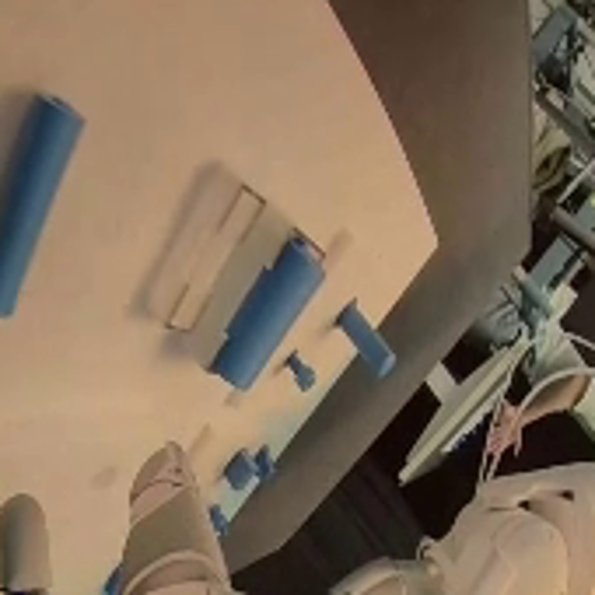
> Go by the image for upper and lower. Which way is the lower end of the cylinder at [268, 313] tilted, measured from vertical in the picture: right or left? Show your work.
Ends: lower [224, 381]; upper [314, 244]
Result: left
